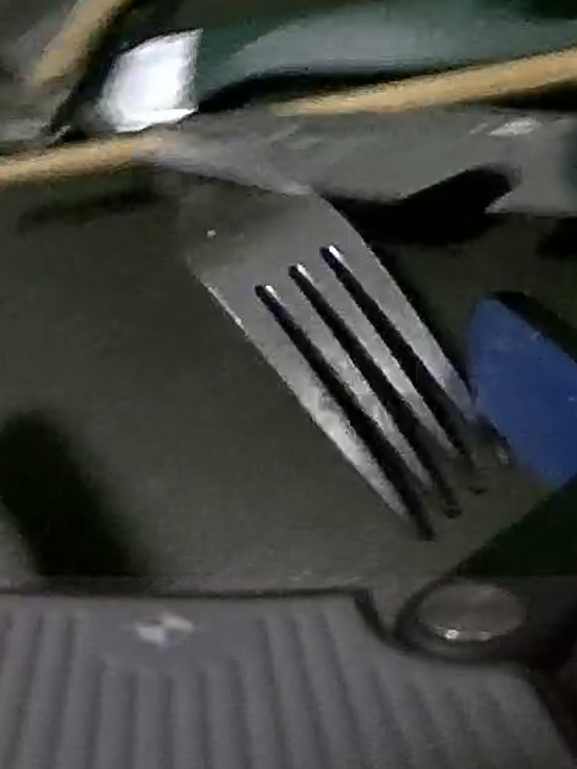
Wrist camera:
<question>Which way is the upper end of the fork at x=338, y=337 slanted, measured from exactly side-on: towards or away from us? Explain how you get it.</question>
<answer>Ends: upper x=207, y=170; lower x=469, y=502
Axis, lower to upper (right, down, forward): x=-0.56, y=-0.76, z=0.33
Result: away</answer>
